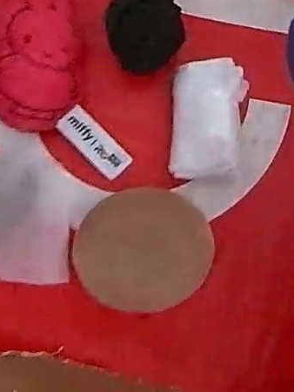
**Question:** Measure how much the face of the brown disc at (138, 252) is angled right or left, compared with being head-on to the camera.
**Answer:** left by 4 degrees

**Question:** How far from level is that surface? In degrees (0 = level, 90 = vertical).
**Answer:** 6 degrees

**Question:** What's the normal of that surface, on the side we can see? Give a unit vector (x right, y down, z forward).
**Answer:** [-0.06, 0.00, -1.00]

